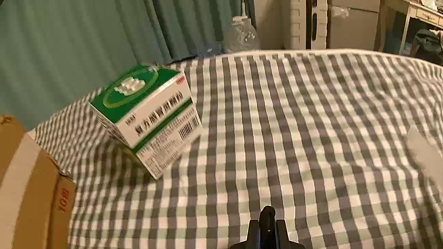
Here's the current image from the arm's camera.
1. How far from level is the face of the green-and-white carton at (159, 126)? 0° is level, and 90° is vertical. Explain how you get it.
Normal (right, down, forward): x=0.73, y=0.34, z=-0.59
Up: x=-0.24, y=-0.71, z=-0.66
Result: 89°
